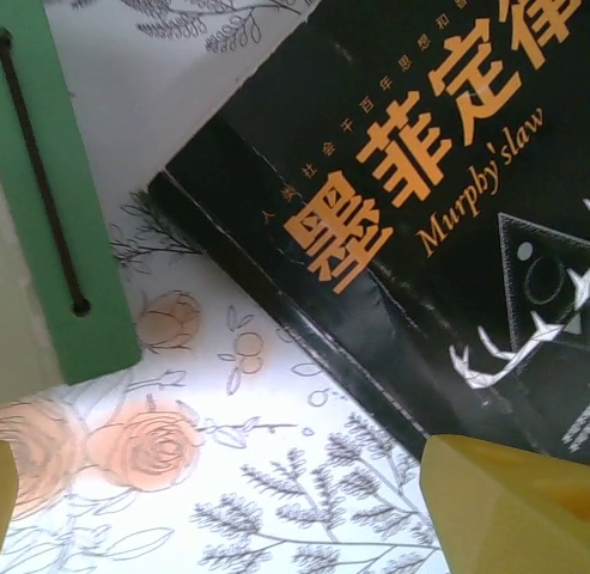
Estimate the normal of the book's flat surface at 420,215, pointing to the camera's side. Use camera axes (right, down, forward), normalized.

x=0.46, y=0.17, z=-0.87

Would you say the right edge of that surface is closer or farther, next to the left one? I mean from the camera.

Farther.

